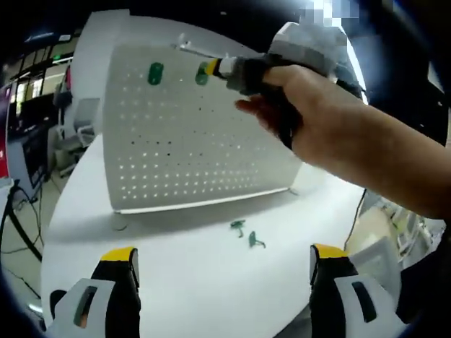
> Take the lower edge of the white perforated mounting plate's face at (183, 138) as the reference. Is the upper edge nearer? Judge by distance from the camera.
Yes
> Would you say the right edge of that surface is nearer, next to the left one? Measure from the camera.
No
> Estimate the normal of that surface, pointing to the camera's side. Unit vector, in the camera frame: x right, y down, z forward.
(0.51, 0.45, -0.73)
